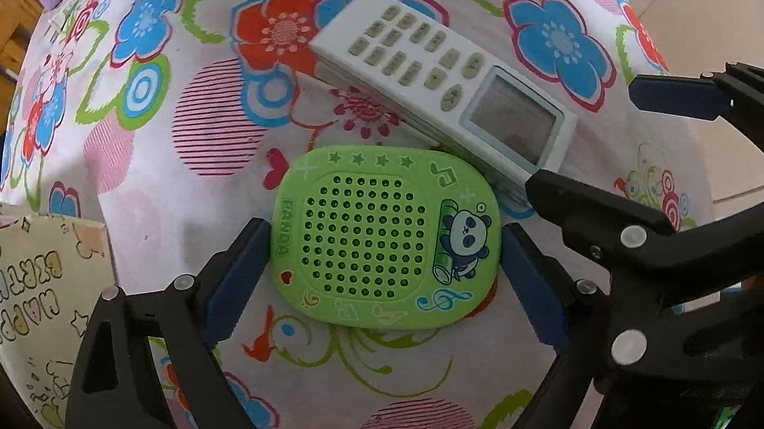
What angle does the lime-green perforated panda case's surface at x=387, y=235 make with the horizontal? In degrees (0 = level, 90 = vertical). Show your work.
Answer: Normal (right, down, forward): (-0.02, -0.07, -1.00)
Up: (0.02, -0.05, -1.00)
Result: 3 degrees
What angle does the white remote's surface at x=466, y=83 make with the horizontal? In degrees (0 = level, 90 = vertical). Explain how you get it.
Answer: Normal (right, down, forward): (0.01, -0.02, -1.00)
Up: (0.02, -0.05, -1.00)
Result: 2 degrees
